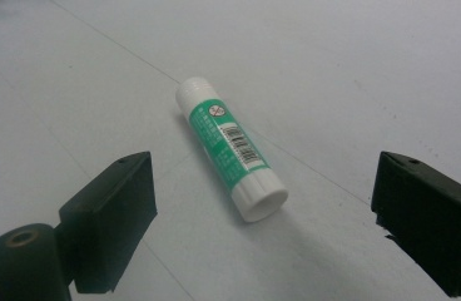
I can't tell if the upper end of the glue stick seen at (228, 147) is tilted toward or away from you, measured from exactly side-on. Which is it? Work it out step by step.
Ends: upper (184, 81); lower (272, 213)
Axis, lower to upper (right, down, forward): (-0.47, -0.70, 0.54)
Result: Away from me
